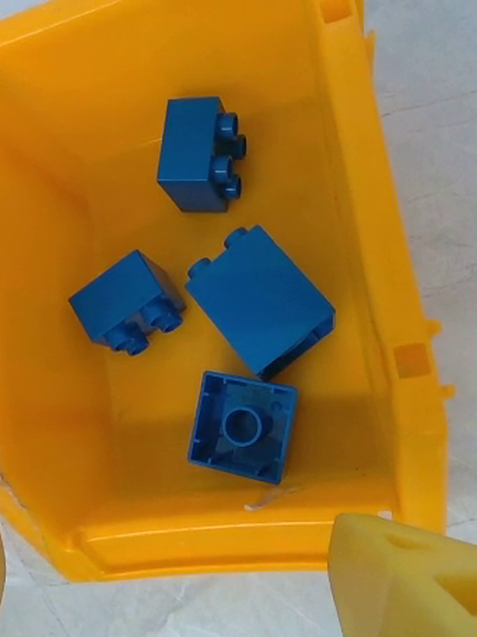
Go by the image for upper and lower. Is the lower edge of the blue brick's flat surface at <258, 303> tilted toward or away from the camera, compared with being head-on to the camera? toward the camera
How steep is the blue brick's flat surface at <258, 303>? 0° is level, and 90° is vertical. 1°
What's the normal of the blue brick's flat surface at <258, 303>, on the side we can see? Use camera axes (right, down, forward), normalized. [-0.18, -0.17, -0.97]
